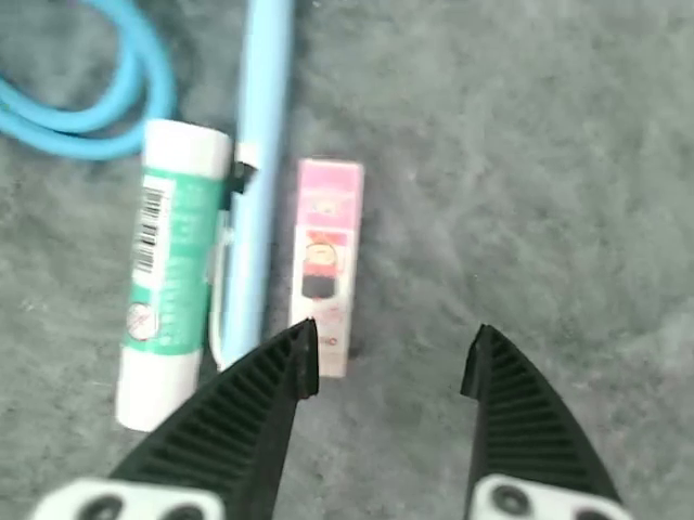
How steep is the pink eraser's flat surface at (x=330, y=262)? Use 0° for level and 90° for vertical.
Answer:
2°.
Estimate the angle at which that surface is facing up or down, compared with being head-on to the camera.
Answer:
9° down.
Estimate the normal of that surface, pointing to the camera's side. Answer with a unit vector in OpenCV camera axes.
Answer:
[0.02, 0.16, -0.99]
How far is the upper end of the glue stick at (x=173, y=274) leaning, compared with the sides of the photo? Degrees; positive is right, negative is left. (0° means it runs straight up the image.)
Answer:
7
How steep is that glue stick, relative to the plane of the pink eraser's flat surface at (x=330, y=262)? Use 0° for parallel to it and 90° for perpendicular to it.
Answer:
5°.
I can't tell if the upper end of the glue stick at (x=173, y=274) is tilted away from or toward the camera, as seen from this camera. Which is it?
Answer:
Toward.
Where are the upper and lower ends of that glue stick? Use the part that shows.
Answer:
(x=190, y=124) and (x=154, y=430)
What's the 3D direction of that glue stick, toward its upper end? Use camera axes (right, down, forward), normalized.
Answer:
[0.14, -0.99, -0.07]
